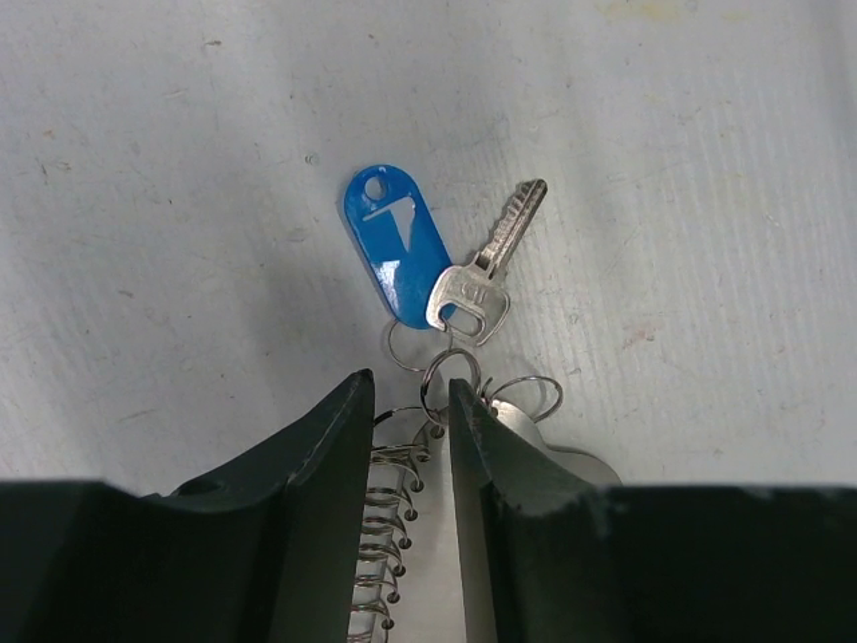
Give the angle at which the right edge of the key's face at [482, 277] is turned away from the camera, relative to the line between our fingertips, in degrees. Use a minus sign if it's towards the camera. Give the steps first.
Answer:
Normal (right, down, forward): x=0.24, y=0.19, z=-0.95
Line between the fingertips: x=1.00, y=0.01, z=-0.01
Result: 15
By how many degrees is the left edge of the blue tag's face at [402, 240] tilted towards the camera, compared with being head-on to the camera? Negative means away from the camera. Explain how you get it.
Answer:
Normal (right, down, forward): x=0.12, y=0.14, z=-0.98
Result: 4
